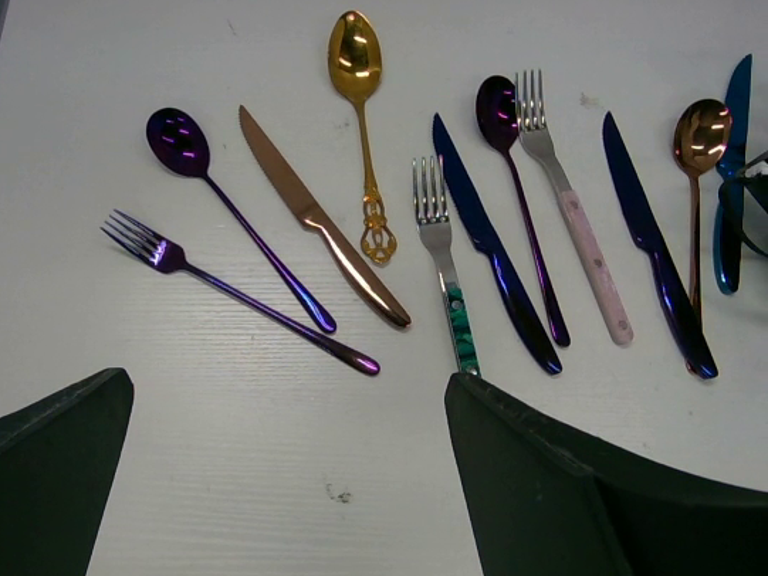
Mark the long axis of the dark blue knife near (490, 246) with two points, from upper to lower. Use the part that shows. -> (428, 119) and (552, 375)
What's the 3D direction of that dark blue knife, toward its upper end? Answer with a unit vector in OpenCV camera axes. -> (-0.36, -0.88, 0.30)
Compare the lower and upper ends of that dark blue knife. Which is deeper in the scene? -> upper
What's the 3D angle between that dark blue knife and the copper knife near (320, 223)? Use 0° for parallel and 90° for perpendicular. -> 16°
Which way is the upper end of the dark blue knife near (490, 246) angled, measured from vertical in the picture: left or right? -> left
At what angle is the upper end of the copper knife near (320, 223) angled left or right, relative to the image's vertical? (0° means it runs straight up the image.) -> 38° left
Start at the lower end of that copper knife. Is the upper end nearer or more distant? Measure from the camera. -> more distant
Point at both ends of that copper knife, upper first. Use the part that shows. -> (233, 112) and (402, 329)
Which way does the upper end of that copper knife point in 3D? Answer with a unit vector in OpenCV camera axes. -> (-0.60, -0.77, 0.23)
